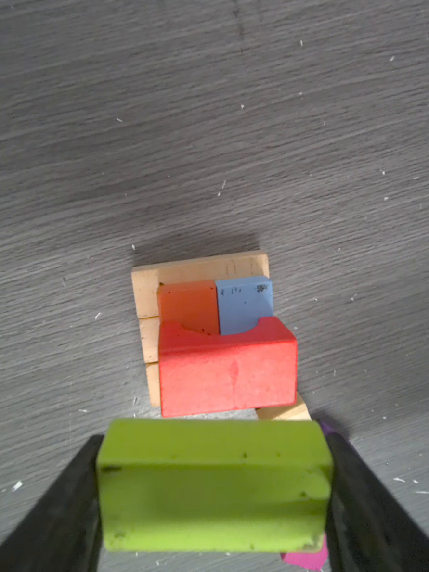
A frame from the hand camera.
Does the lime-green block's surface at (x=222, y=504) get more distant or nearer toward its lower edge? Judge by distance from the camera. More distant
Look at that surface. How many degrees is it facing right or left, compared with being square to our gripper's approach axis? Right by 1 deg
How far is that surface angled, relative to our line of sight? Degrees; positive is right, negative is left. 5
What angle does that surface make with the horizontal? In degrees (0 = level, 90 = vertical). 9 deg
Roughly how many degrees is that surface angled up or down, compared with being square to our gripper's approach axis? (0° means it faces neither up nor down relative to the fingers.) Up by 9 deg
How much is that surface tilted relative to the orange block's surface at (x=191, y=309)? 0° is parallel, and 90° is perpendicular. 10 deg
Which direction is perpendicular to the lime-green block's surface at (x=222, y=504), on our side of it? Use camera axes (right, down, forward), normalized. (0.04, 0.33, -0.94)
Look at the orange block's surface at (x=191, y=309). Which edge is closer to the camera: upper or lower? The upper edge
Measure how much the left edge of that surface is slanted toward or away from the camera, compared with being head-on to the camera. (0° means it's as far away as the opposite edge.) Toward the camera by 5 deg
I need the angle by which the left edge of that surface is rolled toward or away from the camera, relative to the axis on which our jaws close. Toward the camera by 7 deg
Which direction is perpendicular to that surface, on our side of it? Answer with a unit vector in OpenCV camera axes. (0.15, 0.20, -0.97)
